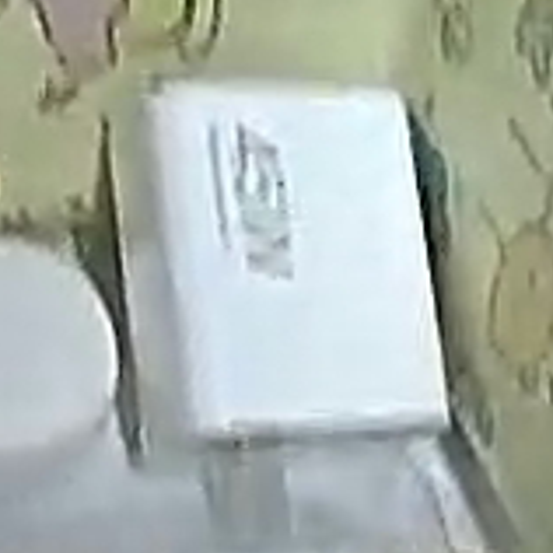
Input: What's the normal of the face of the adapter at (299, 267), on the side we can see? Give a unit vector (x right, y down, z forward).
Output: (0.34, -0.23, -0.91)
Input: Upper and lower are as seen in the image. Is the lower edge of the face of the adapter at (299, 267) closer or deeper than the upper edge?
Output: Closer.
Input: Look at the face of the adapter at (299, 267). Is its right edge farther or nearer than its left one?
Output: Farther.
